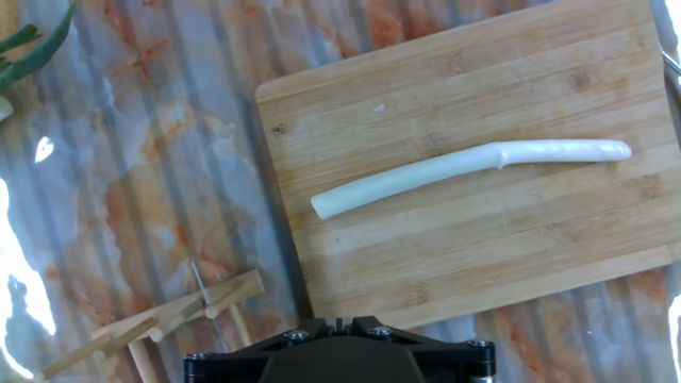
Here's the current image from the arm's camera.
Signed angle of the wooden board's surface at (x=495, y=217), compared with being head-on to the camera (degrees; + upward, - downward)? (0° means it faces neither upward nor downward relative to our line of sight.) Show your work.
Normal (right, down, forward): (-0.05, 0.03, -1.00)
Result: -5
